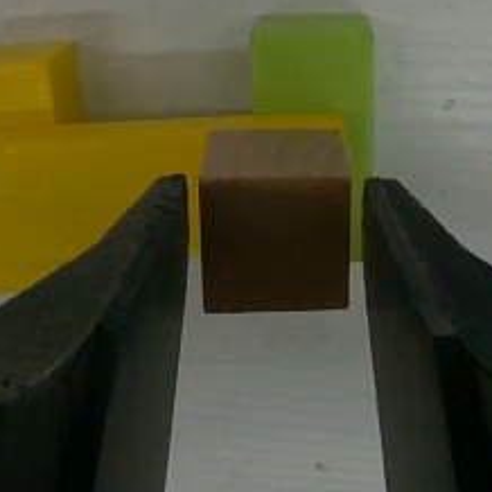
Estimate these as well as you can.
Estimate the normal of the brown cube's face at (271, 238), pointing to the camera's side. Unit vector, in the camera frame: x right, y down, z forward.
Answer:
[-0.03, 0.39, -0.92]
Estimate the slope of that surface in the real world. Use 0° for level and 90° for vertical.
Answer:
0 deg
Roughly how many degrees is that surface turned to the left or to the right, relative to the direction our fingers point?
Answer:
To the right by 2 deg
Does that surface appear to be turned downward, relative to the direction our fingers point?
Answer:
No
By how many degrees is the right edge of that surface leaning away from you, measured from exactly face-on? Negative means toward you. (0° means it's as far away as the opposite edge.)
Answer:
0
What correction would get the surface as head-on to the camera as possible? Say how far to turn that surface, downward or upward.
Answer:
Turn it upward by 22 deg
